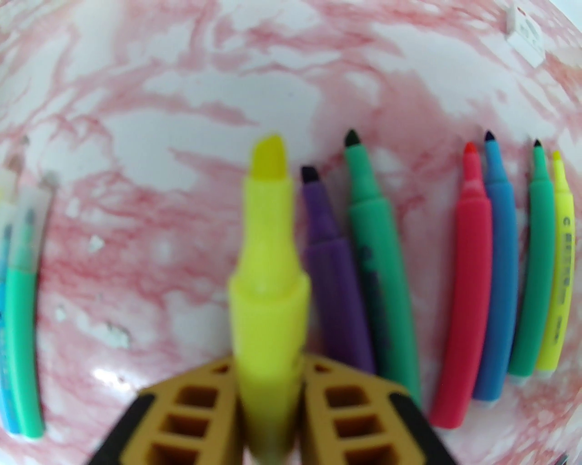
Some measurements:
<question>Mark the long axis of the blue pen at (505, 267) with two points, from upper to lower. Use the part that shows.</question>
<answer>(489, 131) and (487, 402)</answer>
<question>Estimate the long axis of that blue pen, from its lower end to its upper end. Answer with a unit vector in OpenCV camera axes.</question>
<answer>[0.02, -0.99, 0.13]</answer>
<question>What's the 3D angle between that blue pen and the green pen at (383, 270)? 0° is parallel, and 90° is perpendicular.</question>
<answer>12 degrees.</answer>
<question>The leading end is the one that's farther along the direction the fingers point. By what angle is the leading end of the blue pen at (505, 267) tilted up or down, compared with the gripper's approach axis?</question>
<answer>53 degrees up.</answer>
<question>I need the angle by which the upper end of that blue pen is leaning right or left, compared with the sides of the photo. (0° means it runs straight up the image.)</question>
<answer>0 degrees.</answer>
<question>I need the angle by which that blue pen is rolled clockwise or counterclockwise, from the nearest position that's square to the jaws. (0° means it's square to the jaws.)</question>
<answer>3 degrees clockwise.</answer>
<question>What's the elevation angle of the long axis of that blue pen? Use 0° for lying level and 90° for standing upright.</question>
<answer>2 degrees.</answer>
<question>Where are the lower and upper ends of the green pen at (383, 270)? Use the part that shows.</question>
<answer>(399, 409) and (349, 130)</answer>
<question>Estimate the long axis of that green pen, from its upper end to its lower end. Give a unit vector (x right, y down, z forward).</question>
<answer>[0.17, 0.97, -0.16]</answer>
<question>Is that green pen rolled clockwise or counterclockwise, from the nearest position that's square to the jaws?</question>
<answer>Counterclockwise.</answer>
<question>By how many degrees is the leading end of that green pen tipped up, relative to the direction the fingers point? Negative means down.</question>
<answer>51</answer>
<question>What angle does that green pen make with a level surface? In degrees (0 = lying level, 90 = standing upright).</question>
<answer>4 degrees.</answer>
